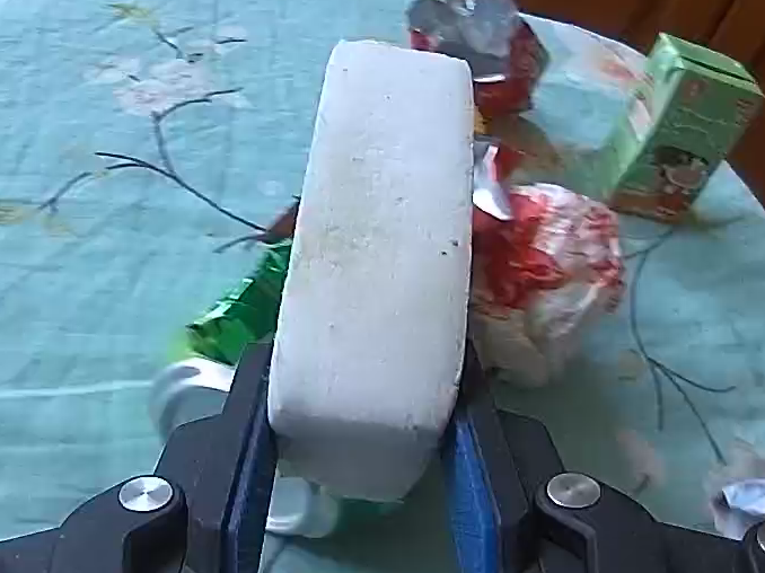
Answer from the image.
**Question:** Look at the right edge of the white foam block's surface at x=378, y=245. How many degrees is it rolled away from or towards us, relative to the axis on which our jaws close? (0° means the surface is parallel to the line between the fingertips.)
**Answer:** 5 degrees away

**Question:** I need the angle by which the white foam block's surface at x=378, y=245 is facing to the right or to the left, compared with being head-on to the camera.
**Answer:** 8 degrees right

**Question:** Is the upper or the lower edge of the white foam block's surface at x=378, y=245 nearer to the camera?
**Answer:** lower

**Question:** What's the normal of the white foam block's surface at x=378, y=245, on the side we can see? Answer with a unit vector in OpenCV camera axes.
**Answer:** [0.13, -0.48, -0.87]

